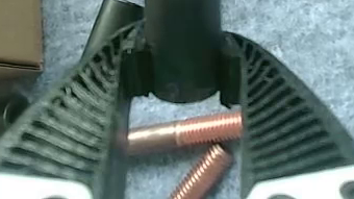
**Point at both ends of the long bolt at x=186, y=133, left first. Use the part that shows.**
x=127, y=143 and x=242, y=124

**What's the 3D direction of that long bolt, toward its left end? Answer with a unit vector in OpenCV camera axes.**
x=-0.93, y=0.15, z=0.35

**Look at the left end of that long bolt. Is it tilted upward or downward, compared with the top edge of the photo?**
Down

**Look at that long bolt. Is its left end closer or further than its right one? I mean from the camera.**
Further

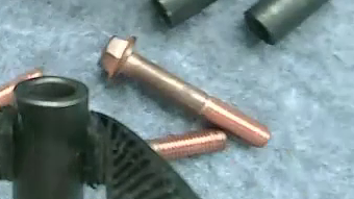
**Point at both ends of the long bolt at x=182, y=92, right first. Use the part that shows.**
x=268, y=140 and x=104, y=49

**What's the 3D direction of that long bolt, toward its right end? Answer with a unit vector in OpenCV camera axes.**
x=0.85, y=0.47, z=0.25

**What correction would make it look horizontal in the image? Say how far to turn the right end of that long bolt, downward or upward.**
Turn it up by 29°

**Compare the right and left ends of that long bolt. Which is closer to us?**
Left

